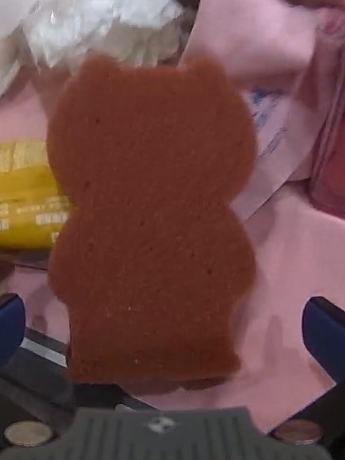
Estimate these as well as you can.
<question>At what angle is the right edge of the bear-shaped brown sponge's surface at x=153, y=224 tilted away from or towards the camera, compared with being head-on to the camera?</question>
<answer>7 deg away from the camera.</answer>
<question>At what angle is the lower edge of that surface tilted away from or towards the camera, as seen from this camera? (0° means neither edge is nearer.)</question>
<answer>1 deg away from the camera.</answer>
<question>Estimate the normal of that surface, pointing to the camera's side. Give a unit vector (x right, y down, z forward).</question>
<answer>(0.17, 0.04, -0.98)</answer>
